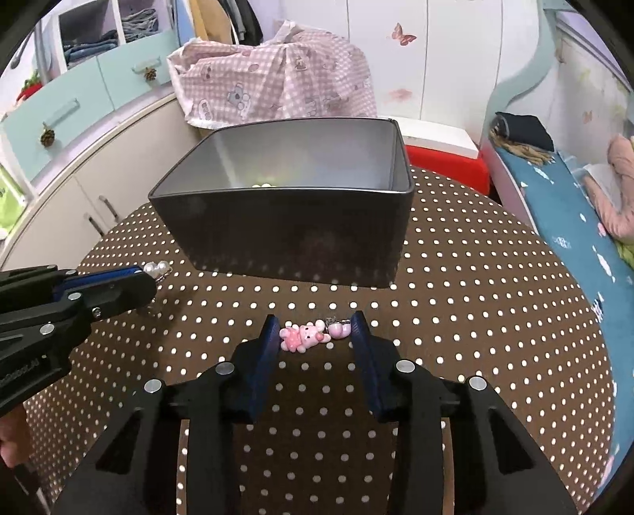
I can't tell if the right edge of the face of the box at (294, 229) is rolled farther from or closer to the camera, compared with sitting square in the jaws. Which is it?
Closer to the camera.
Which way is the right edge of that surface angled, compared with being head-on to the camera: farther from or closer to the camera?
Closer to the camera.
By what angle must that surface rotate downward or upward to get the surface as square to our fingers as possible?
Turn it upward by 39°.
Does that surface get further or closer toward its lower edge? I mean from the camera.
Further.
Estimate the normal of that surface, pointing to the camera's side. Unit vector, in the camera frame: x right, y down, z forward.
[-0.17, 0.78, -0.61]
